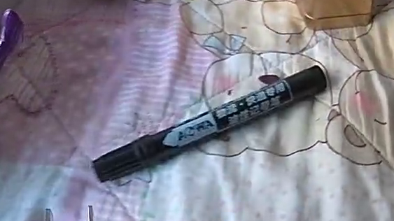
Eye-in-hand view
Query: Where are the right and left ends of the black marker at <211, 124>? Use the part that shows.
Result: <325, 74> and <95, 173>
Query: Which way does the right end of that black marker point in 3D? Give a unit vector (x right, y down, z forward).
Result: x=0.91, y=-0.39, z=0.13
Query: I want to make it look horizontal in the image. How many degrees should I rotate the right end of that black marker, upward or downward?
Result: turn it 23° down
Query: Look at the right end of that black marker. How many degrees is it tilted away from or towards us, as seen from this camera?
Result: 9° away
